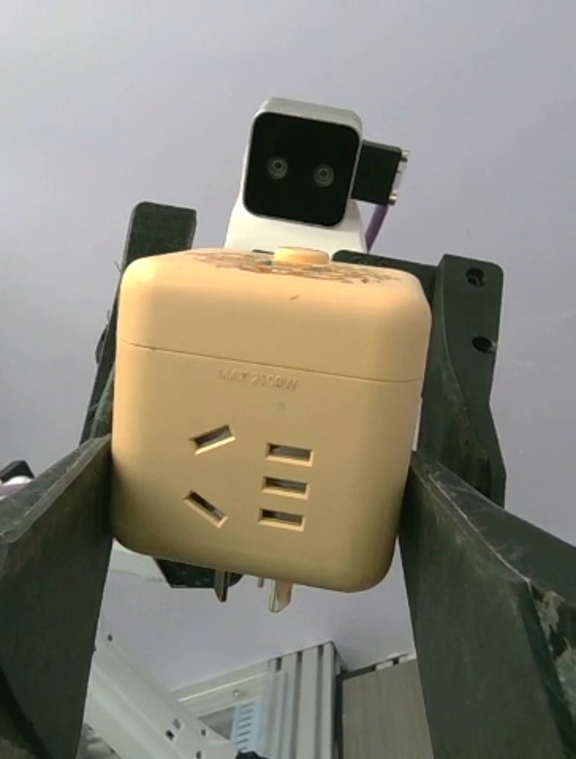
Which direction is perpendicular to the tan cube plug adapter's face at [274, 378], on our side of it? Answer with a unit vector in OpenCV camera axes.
(-0.15, 0.21, -0.97)
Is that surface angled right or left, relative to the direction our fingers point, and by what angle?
left by 13°
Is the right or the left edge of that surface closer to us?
right
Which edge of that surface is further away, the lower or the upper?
lower
